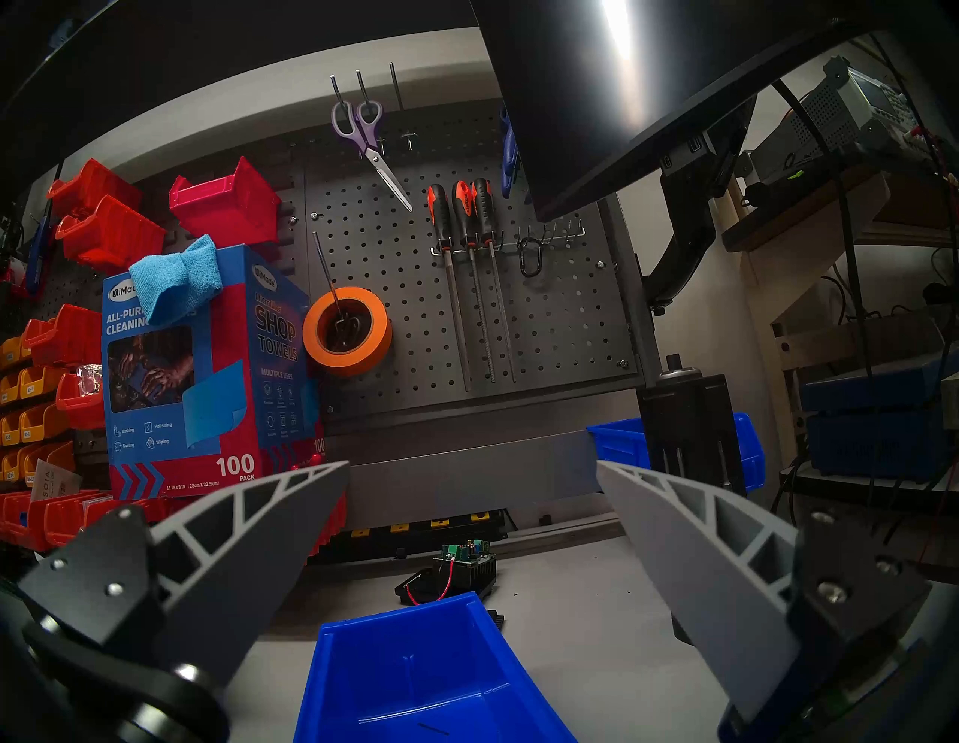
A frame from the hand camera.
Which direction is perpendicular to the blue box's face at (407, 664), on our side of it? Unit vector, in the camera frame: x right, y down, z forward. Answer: x=0.24, y=-0.20, z=-0.95
